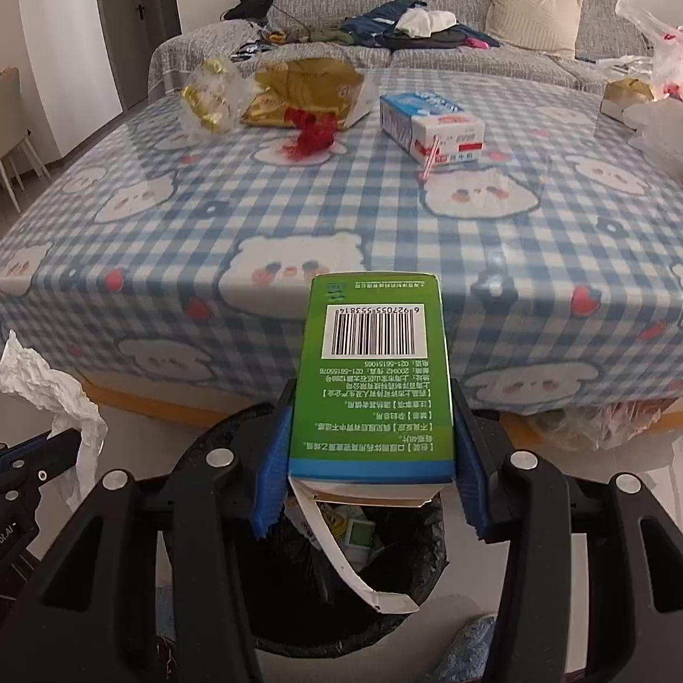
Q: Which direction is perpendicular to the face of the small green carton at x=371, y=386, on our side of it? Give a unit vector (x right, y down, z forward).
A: [-0.14, -0.51, -0.85]
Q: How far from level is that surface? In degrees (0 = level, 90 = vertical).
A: 5°
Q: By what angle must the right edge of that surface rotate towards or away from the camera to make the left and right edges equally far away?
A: Turn it 4° away from the camera
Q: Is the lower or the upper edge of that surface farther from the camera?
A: Upper
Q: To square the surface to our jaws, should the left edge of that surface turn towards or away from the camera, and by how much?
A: Turn it 4° towards the camera
